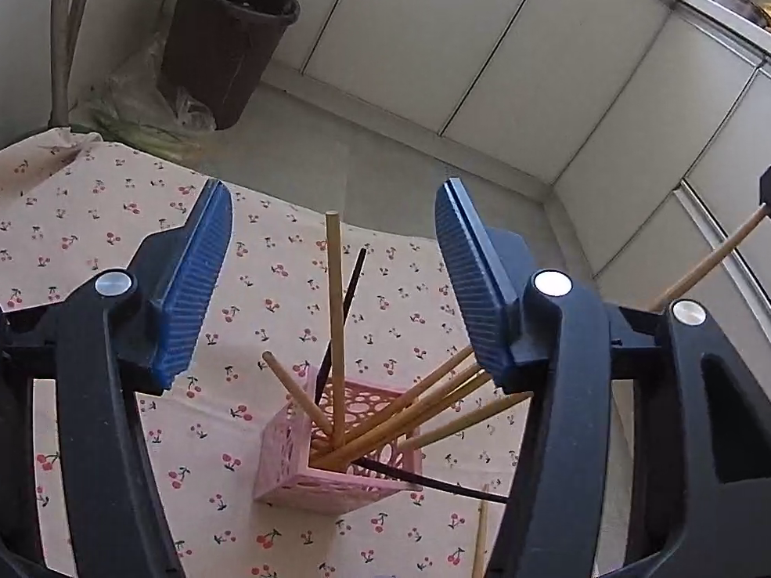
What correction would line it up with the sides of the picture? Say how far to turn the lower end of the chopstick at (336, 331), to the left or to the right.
turn it 2 degrees left
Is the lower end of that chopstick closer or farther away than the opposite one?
farther away
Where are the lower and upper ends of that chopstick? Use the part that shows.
(340, 448) and (333, 212)
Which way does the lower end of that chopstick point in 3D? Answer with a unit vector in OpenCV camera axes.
[0.01, 0.91, 0.41]
